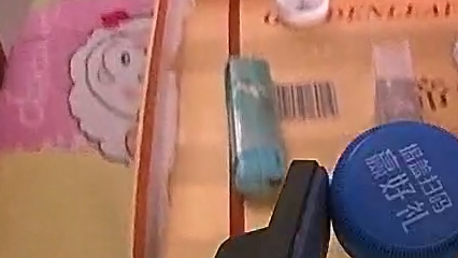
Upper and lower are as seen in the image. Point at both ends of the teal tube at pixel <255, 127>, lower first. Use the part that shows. <261, 199> and <250, 55>
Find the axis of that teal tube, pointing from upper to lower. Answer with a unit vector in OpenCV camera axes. [0.02, 0.71, -0.71]
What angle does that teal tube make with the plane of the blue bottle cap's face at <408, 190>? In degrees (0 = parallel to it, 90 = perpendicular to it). 18°
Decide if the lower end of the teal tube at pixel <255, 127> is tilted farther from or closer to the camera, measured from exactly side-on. Closer to the camera
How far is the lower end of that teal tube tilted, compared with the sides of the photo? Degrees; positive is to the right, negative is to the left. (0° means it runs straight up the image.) 5
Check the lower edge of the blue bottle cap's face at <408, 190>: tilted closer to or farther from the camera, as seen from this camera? Closer to the camera
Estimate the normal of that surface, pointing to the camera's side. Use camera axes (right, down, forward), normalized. [-0.22, -0.43, -0.88]
